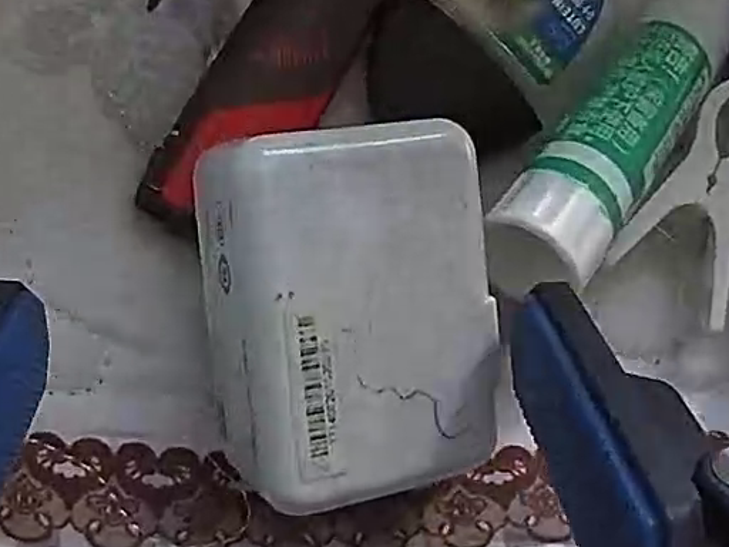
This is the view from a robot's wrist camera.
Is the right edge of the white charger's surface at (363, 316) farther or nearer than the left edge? farther
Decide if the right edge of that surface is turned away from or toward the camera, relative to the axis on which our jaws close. away
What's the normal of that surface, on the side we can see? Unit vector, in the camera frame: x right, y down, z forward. x=0.40, y=0.03, z=-0.91
